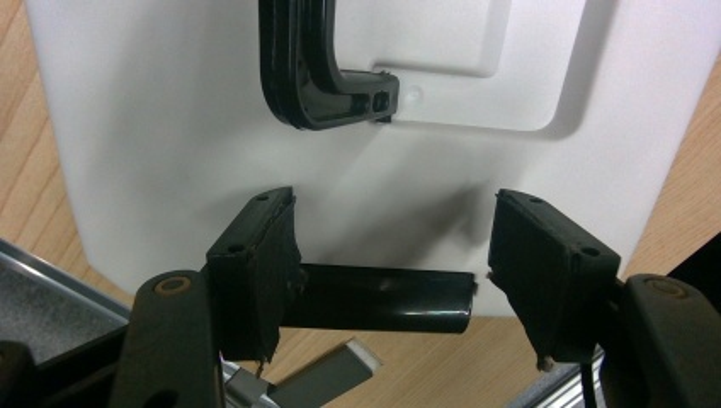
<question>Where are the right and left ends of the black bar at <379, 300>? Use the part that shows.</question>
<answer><476, 304> and <284, 296></answer>
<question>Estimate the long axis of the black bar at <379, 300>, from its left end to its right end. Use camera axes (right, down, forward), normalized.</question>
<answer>x=1.00, y=0.05, z=0.03</answer>
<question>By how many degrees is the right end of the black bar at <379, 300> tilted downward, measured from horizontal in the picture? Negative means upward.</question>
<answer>2</answer>
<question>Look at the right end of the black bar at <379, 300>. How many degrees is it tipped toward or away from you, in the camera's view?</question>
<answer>6° away</answer>
